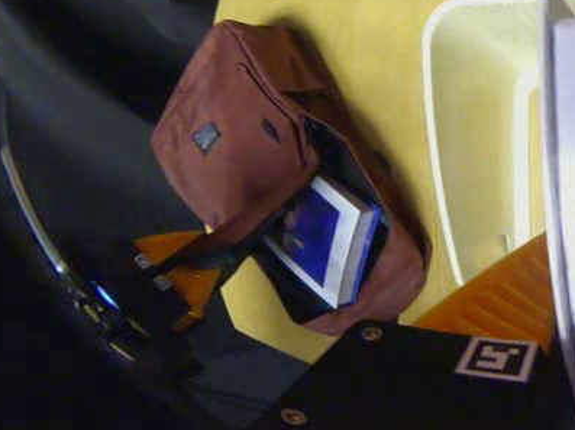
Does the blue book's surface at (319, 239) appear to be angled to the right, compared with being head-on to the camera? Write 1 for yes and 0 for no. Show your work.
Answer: Normal (right, down, forward): [-0.79, 0.23, -0.57]
Result: 0
